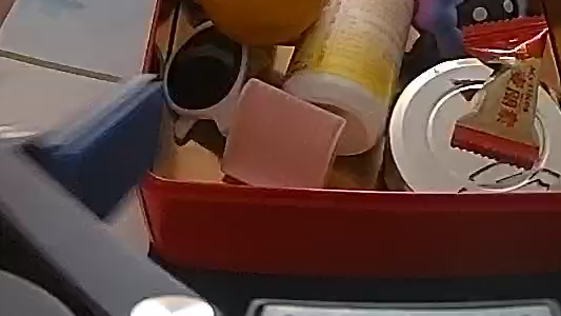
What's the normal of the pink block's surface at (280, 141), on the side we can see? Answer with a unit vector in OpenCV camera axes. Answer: x=-0.20, y=0.08, z=-0.98
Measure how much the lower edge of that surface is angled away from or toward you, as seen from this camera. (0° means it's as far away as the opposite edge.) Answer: Away by 3°
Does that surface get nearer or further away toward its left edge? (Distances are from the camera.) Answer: Further away
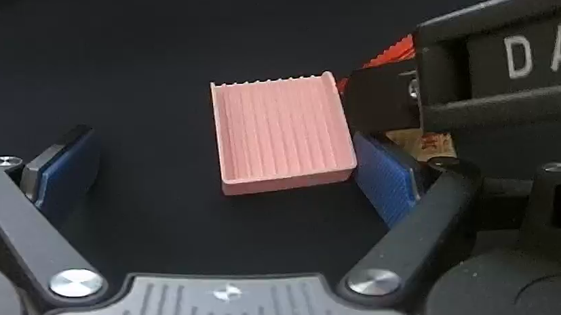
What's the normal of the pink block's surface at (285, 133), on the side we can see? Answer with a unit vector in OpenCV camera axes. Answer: x=0.03, y=-0.47, z=-0.88
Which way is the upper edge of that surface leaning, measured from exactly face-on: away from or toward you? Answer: Away
